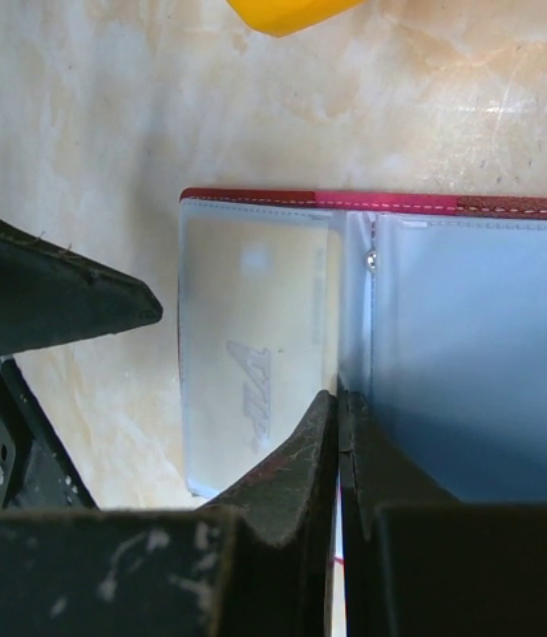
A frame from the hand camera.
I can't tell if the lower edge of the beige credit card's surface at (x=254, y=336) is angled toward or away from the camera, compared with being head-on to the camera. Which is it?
away

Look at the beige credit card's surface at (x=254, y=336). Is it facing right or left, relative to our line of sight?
left

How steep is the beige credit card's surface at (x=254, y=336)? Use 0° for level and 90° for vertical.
4 degrees

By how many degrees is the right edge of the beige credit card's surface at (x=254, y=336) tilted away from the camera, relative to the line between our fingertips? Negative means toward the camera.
-35

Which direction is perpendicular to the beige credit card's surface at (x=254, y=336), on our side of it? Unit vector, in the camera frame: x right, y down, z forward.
(-0.68, 0.16, -0.71)

